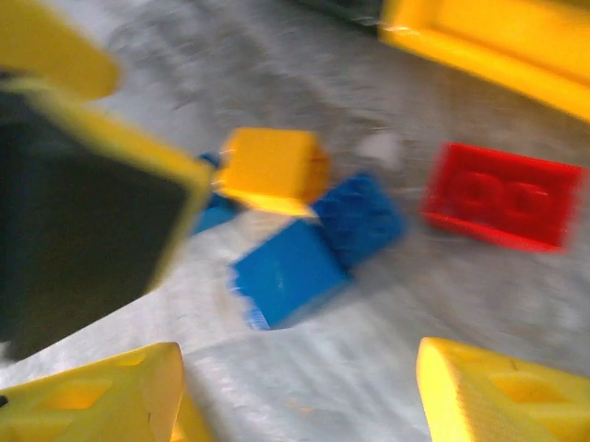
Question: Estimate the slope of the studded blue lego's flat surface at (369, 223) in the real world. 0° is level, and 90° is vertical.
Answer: 9 deg.

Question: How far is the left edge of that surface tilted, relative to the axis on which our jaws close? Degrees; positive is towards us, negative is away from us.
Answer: -12

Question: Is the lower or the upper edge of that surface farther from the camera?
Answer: The upper edge.

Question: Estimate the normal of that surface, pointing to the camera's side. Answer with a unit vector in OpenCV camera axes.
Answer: [-0.21, -0.15, -0.97]

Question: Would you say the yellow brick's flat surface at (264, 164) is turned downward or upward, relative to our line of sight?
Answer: Upward.

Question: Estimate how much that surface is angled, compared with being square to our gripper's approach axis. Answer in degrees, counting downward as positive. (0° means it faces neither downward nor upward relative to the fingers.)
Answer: -40

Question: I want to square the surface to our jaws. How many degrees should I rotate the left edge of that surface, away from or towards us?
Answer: Turn it 19 deg towards us.

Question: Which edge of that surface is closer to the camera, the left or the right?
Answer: The right edge.

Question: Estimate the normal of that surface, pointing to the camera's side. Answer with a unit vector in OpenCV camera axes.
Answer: [-0.34, -0.24, -0.91]

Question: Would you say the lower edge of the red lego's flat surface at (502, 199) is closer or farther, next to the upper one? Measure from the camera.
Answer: Closer.

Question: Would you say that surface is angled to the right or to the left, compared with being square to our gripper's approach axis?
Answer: To the left.

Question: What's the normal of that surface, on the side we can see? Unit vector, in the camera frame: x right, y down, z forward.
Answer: [-0.32, -0.22, -0.92]

